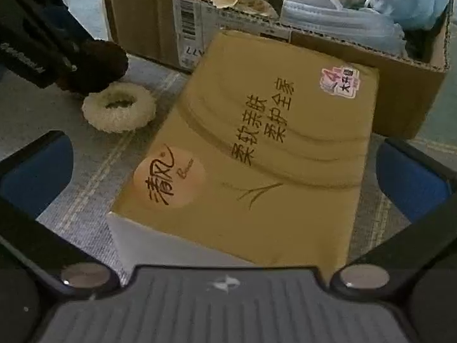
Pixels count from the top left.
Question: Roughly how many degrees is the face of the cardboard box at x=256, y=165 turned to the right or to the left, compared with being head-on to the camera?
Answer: Right by 7°.

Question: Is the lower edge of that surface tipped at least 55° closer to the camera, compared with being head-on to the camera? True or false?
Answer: False.

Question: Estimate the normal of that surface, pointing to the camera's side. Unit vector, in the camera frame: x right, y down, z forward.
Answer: x=0.06, y=-0.56, z=-0.82

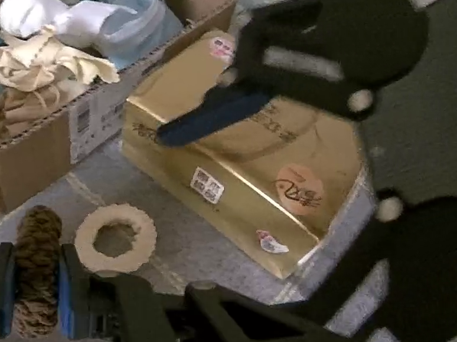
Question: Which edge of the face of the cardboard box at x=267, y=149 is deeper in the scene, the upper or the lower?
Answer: Upper.

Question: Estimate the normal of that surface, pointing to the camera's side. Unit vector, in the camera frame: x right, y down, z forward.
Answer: x=0.27, y=-0.54, z=-0.80

